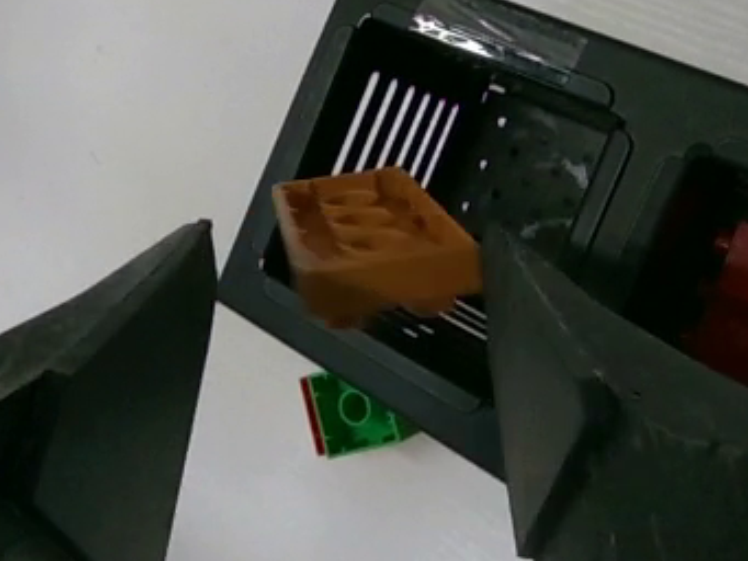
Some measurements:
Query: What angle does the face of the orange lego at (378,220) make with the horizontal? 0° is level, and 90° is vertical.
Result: 68 deg
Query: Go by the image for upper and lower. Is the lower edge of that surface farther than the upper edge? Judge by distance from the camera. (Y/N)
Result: N
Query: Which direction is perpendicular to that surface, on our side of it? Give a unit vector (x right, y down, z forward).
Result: x=-0.06, y=-0.90, z=-0.42
